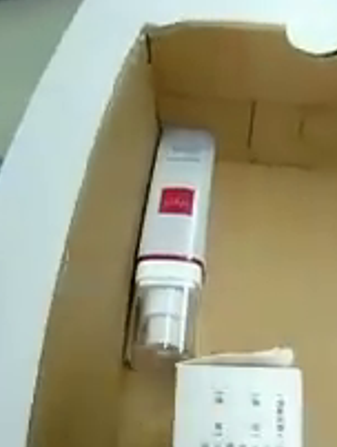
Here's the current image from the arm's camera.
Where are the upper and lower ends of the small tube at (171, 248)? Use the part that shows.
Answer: (186, 129) and (159, 368)
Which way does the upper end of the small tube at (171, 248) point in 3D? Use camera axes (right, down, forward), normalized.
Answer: [0.10, -0.85, 0.51]
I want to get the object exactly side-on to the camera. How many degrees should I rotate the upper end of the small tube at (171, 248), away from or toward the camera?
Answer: Turn it toward the camera by 30 degrees.
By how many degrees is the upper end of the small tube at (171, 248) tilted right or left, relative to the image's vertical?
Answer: Right by 6 degrees.
